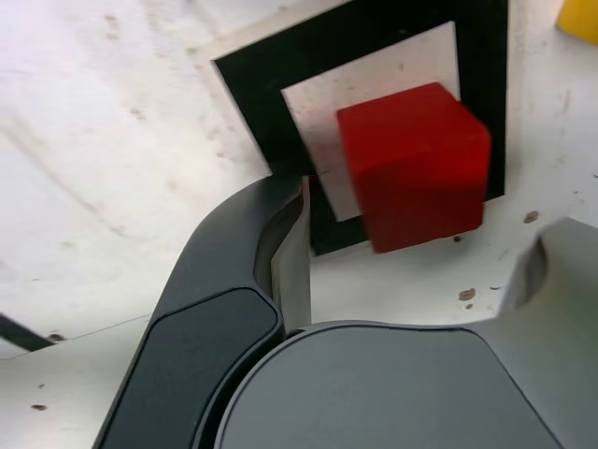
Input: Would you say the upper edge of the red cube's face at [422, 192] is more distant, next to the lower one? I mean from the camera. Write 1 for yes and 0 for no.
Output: 0
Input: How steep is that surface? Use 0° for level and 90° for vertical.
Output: 5°
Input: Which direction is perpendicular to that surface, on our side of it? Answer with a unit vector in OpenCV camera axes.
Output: [0.05, 0.62, -0.78]
